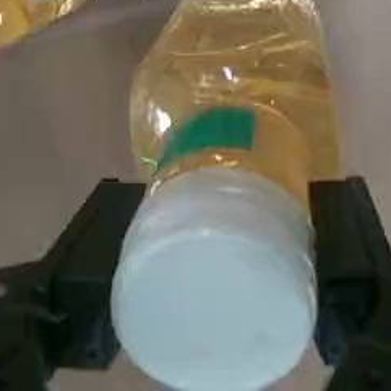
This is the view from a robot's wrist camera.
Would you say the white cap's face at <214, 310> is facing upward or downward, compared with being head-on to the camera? down
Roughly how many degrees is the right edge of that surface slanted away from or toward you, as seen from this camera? 6 degrees toward
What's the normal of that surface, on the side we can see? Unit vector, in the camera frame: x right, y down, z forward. x=-0.11, y=0.45, z=-0.89
